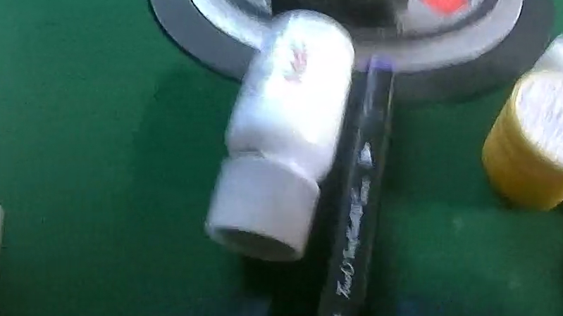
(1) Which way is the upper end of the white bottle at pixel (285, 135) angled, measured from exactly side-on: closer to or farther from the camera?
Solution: Farther from the camera.
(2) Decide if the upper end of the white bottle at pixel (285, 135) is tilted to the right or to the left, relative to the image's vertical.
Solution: To the right.
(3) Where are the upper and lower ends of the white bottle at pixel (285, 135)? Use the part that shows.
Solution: (317, 12) and (256, 258)
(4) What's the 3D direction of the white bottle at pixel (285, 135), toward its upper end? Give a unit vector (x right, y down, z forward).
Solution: x=0.22, y=-0.90, z=0.38
